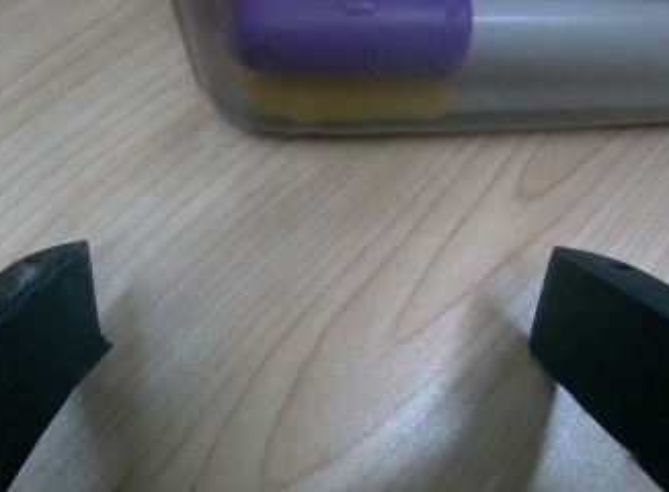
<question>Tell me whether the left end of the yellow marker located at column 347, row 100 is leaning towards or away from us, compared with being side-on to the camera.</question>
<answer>towards</answer>
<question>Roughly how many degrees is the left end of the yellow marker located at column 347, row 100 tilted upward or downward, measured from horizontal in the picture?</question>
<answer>0°</answer>
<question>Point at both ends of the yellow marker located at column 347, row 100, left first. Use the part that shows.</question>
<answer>column 249, row 100 and column 451, row 99</answer>
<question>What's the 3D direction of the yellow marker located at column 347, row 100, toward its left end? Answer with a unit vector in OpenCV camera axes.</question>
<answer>(-0.99, 0.00, -0.12)</answer>
